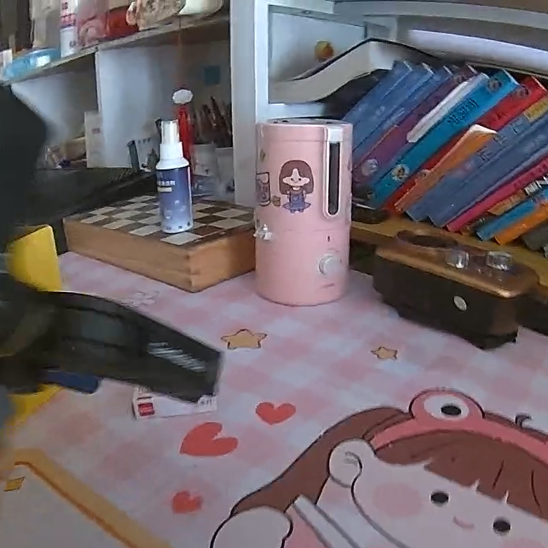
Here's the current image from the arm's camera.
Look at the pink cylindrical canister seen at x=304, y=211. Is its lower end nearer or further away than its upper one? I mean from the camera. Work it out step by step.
Ends: lower x=303, y=304; upper x=304, y=118
Axis, upper to lower (right, down, forward): (0.03, 0.93, 0.36)
Result: further away
